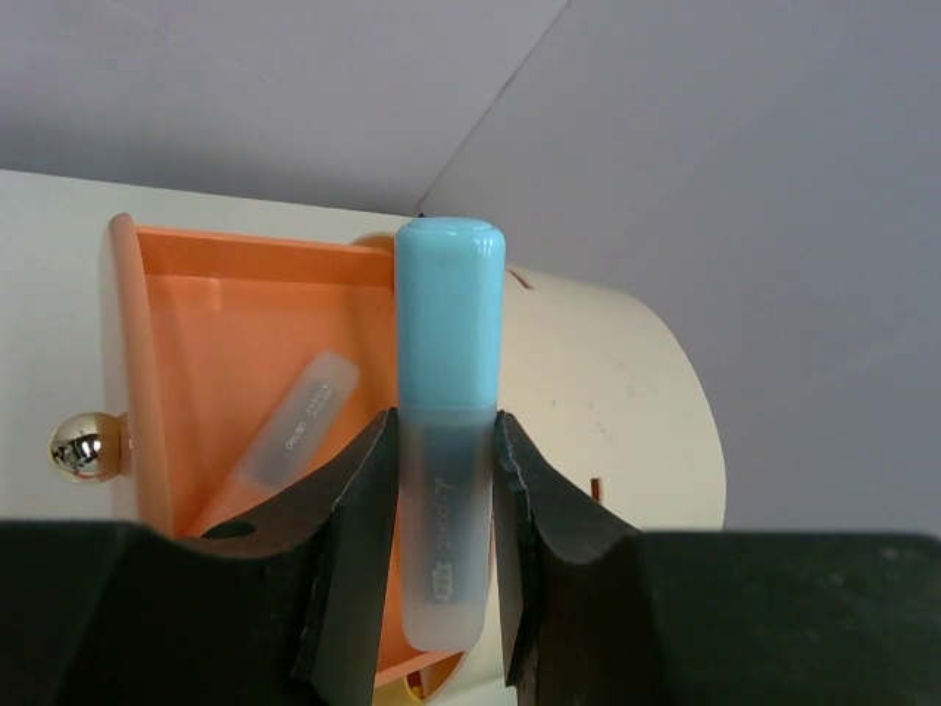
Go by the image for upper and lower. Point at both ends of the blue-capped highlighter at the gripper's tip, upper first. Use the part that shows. (446, 218) and (445, 650)
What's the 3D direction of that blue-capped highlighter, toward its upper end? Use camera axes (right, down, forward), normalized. x=0.02, y=-0.94, z=-0.34
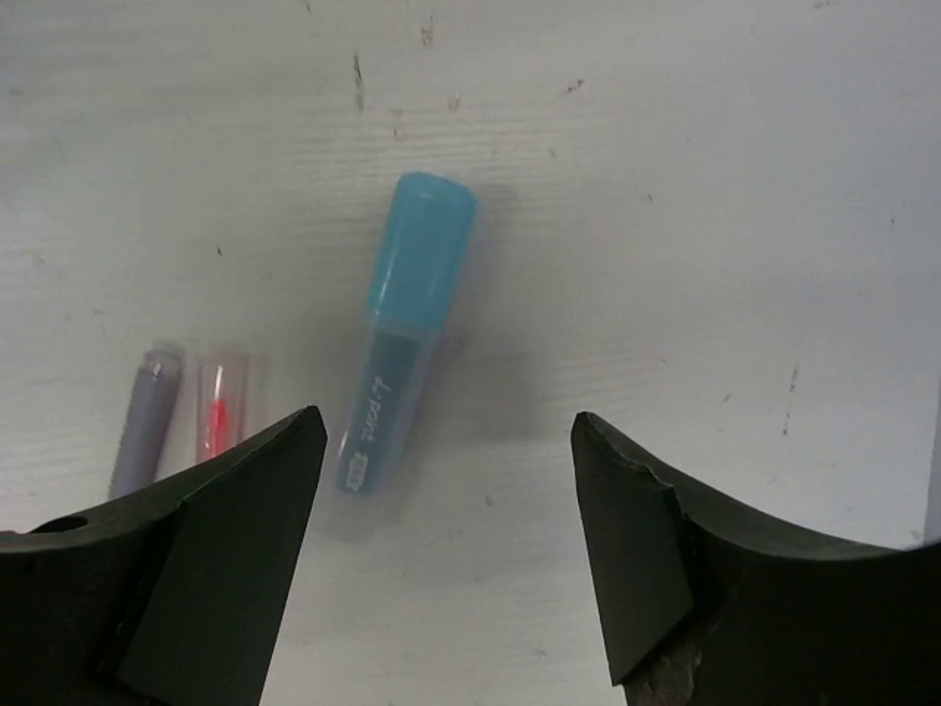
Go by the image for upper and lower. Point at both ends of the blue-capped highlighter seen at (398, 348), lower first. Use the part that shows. (354, 519) and (443, 178)
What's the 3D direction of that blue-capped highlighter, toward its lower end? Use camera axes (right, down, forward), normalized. x=-0.28, y=0.89, z=0.37
